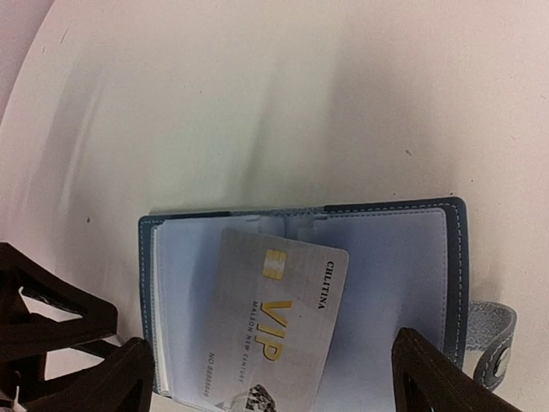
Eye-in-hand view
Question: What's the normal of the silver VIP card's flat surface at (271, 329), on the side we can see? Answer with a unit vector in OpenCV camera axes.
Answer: [-0.35, -0.14, -0.93]

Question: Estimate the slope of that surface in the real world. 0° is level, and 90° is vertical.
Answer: 1°.

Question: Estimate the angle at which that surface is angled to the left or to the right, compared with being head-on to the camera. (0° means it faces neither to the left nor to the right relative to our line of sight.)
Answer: 22° to the left.

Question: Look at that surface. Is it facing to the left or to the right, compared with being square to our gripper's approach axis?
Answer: To the left.

